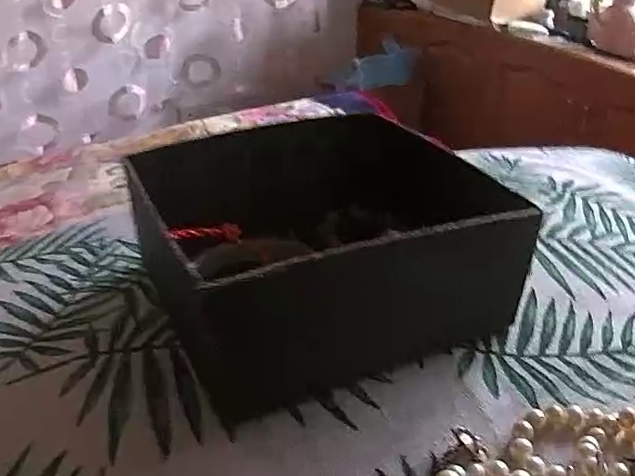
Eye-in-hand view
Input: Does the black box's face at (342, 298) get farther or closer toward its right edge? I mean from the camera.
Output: farther
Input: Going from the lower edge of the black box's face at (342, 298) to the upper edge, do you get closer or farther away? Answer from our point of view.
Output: closer
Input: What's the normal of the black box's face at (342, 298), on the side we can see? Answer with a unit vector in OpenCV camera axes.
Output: [0.44, 0.44, -0.78]
